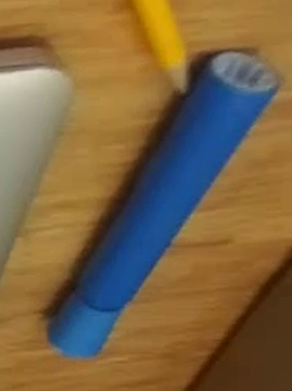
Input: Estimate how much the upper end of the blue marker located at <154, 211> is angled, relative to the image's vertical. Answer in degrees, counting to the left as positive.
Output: -32
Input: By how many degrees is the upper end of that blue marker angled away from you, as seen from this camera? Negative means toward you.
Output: -38
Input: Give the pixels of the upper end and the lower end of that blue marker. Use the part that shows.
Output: <253, 55> and <63, 353>
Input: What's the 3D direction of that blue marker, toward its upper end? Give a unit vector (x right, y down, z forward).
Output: (0.37, -0.71, -0.60)
